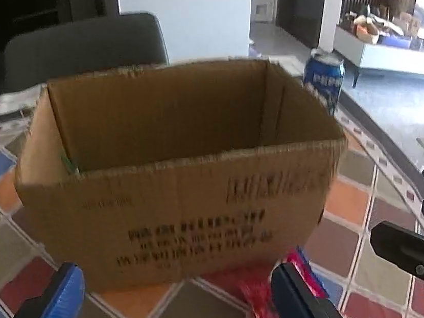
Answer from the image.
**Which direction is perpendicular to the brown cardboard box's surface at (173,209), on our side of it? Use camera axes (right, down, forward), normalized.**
x=0.24, y=0.64, z=-0.73

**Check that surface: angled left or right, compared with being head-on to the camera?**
right

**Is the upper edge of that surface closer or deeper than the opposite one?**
closer

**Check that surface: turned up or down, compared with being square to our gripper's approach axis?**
down

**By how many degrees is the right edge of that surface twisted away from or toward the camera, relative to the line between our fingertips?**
away from the camera by 9°

